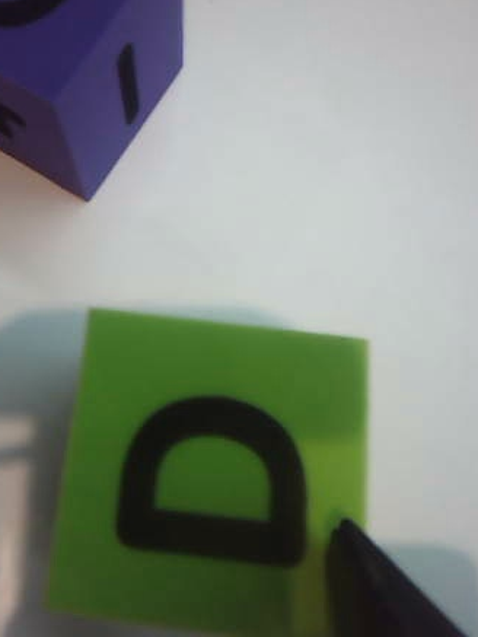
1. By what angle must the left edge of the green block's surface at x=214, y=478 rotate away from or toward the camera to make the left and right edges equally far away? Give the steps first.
Normal (right, down, forward): (0.08, -0.24, -0.97)
Result: turn it 3° away from the camera
